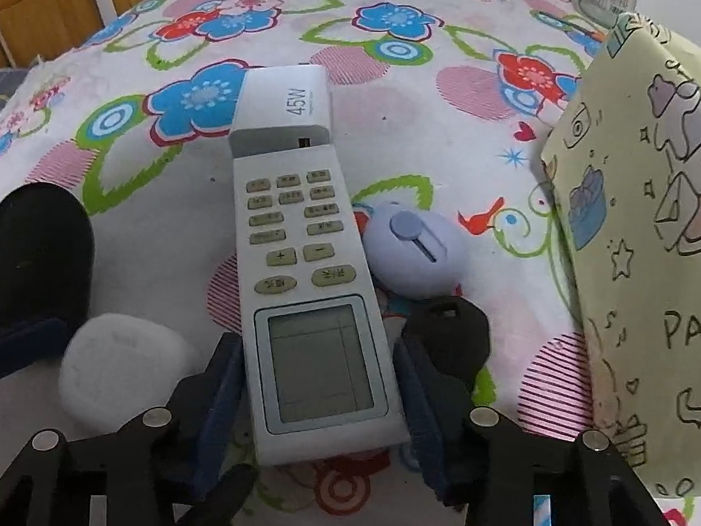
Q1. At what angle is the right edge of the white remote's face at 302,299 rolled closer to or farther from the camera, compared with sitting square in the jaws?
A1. 2° closer

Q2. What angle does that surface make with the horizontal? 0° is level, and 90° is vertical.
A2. 1°

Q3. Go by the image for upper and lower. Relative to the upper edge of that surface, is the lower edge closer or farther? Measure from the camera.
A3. closer

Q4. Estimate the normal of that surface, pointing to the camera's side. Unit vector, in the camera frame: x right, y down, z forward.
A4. (0.03, -0.52, -0.85)

